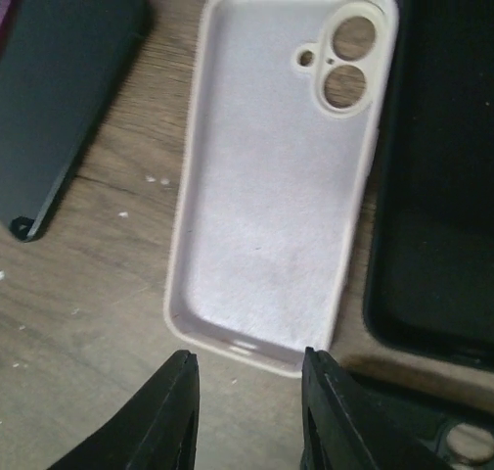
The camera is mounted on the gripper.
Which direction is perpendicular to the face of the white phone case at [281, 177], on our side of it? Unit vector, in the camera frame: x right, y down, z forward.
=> x=-0.36, y=0.09, z=-0.93
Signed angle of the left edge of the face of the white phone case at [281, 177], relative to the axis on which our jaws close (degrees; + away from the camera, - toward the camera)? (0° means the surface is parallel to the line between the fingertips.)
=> 21
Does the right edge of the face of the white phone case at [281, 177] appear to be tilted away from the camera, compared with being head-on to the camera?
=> no
